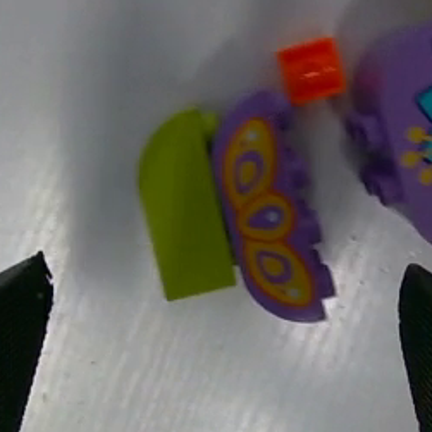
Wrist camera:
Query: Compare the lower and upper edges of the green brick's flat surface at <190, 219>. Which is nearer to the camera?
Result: Upper
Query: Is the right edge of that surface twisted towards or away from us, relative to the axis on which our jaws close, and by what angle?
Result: Away by 1 degree
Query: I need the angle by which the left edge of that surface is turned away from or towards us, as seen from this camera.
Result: Away by 4 degrees
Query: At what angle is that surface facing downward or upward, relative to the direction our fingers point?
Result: Up by 39 degrees
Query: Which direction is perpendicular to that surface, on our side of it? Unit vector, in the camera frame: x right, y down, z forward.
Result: x=-0.03, y=0.23, z=-0.97
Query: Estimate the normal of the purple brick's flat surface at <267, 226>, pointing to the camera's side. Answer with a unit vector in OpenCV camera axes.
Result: x=0.00, y=0.22, z=-0.98
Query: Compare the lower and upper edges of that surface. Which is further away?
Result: Lower
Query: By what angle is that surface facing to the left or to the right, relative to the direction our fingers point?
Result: Right by 4 degrees
